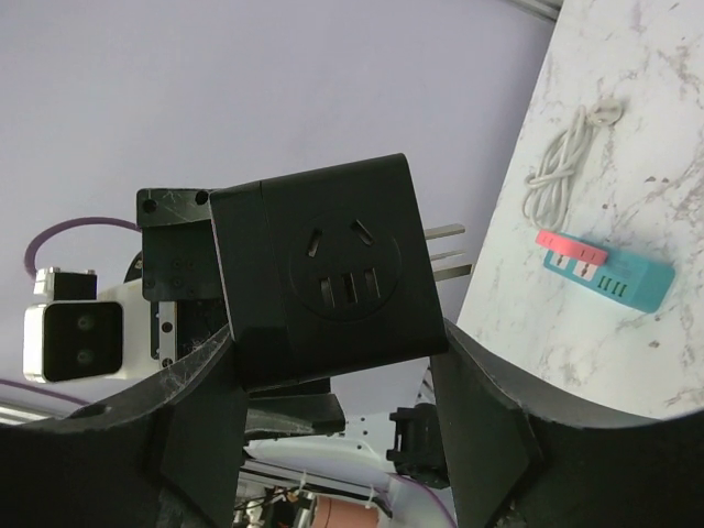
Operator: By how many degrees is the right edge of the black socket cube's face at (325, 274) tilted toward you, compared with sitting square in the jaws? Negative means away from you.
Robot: 1
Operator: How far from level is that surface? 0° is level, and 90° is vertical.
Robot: 77°
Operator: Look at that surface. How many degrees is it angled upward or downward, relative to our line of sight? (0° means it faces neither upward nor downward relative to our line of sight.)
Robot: up by 7°
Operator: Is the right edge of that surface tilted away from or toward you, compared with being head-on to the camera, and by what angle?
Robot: toward by 5°
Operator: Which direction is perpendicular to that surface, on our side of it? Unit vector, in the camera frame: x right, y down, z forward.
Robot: x=-0.02, y=-0.14, z=-0.99
